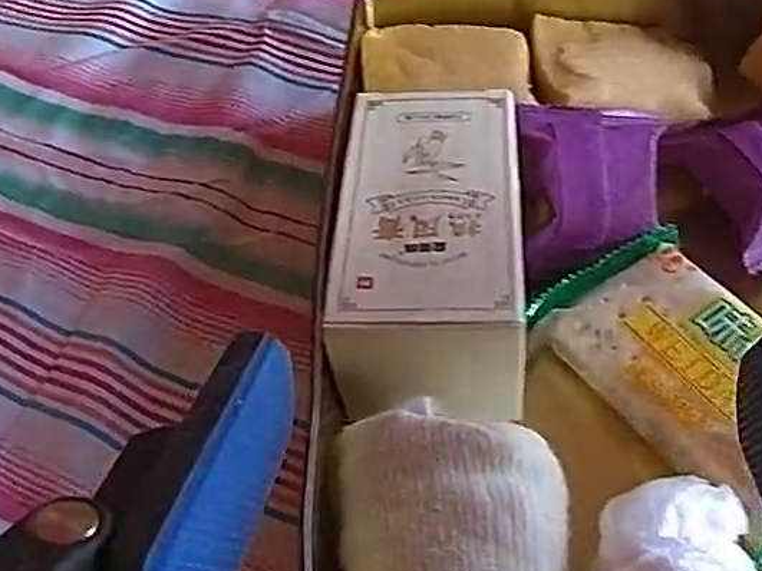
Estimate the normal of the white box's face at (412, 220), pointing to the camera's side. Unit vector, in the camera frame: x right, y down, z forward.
x=-0.12, y=-0.64, z=-0.76
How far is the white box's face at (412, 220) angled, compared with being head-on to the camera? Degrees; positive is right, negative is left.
-7
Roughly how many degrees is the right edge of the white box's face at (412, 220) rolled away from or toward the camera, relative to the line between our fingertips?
2 degrees toward.
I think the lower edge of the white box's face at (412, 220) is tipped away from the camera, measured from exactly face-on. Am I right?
No.
